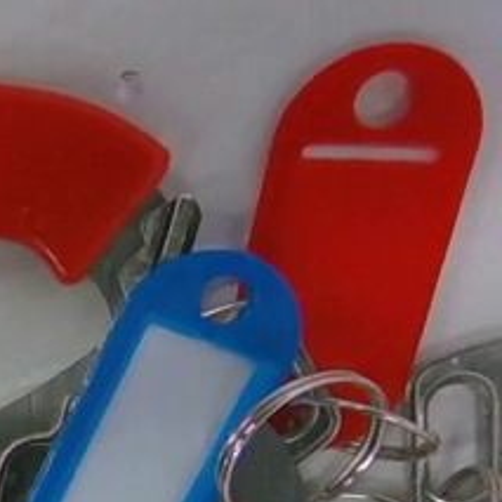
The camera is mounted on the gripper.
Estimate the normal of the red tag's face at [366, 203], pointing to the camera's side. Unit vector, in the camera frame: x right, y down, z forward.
(0.17, -0.06, -0.98)
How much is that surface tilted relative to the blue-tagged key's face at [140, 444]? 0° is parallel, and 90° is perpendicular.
3°
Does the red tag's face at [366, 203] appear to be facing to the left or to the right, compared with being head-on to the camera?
to the right
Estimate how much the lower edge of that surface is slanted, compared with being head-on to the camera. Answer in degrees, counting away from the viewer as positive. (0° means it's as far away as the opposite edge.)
-5
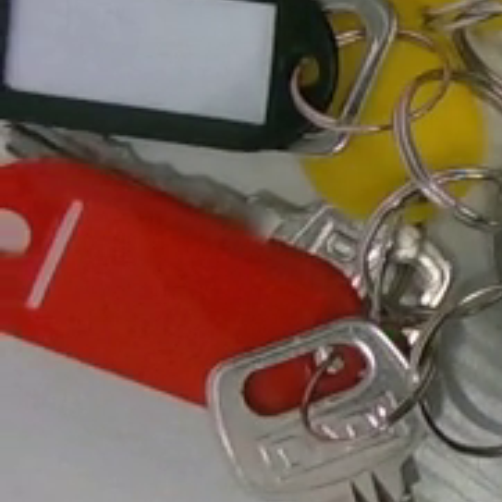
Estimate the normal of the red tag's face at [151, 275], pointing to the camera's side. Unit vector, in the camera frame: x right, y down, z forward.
(-0.30, 0.05, -0.95)
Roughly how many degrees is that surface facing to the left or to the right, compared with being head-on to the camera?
to the left by 21°
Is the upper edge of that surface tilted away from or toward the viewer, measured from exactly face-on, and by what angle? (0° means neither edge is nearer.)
toward the viewer by 4°
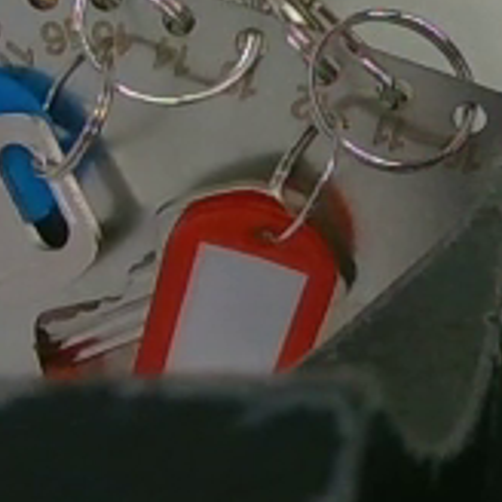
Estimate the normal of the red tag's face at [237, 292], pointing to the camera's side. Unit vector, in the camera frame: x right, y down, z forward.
(-0.22, 0.19, -0.96)
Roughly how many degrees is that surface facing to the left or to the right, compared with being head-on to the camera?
to the left by 13°
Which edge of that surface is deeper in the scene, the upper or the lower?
the lower edge
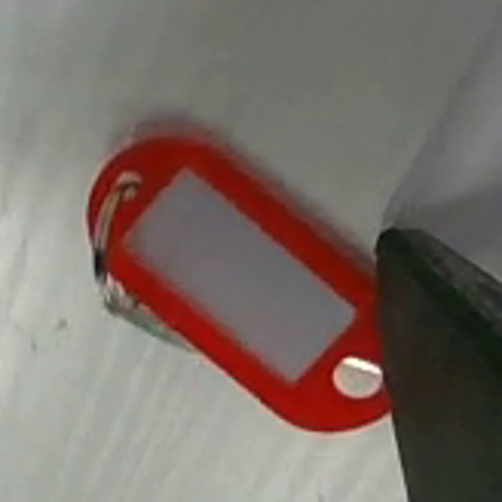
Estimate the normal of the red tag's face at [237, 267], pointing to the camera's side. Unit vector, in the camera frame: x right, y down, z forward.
(-0.27, 0.57, -0.77)
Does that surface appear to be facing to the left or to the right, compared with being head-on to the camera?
to the left
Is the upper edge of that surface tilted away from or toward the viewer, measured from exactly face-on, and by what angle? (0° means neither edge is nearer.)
toward the viewer by 37°
